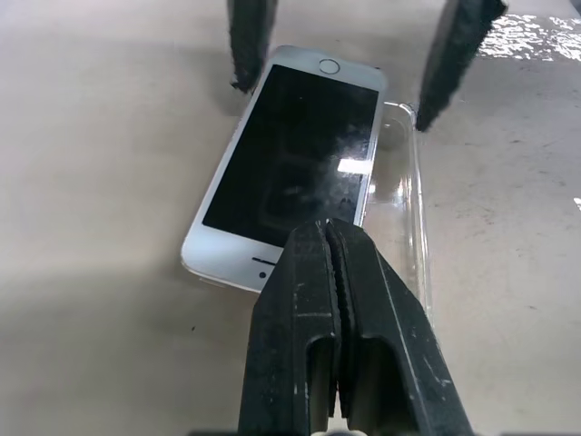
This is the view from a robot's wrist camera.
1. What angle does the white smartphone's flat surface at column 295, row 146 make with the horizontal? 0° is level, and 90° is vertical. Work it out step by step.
Normal (right, down, forward): [0.13, -0.49, -0.86]
Up: [0.06, -0.50, -0.87]
Result: 4 degrees.
